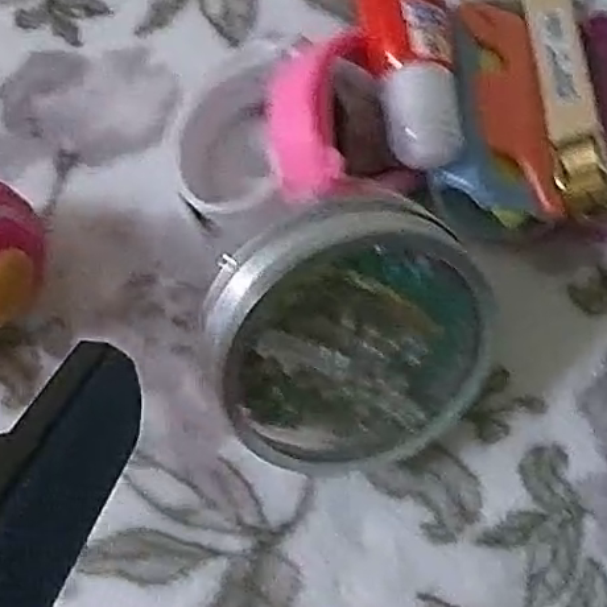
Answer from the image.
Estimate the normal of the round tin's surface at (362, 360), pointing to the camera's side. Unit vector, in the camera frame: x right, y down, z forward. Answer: x=0.21, y=0.53, z=-0.82
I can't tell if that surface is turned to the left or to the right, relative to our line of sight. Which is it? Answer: Right
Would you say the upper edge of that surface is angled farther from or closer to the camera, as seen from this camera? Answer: Closer
